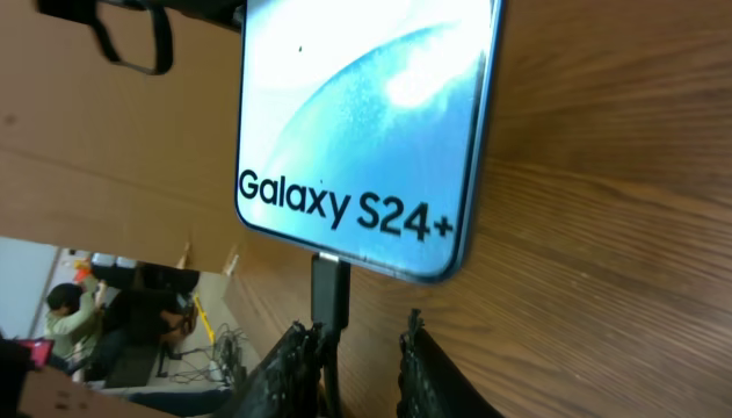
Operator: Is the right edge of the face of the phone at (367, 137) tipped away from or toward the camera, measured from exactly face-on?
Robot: toward
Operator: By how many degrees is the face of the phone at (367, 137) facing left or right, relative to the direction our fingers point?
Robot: 33 degrees left
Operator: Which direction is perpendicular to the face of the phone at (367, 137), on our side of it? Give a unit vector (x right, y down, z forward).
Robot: (-0.53, 0.06, -0.85)
